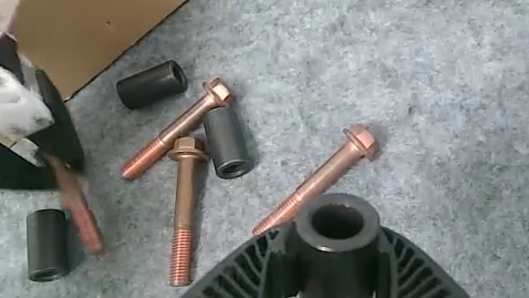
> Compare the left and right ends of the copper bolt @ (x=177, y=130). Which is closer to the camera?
right
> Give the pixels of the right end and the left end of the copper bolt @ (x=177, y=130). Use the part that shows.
(x=226, y=86) and (x=124, y=178)
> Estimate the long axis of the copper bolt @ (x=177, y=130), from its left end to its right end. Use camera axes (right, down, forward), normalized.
(0.73, -0.67, -0.16)
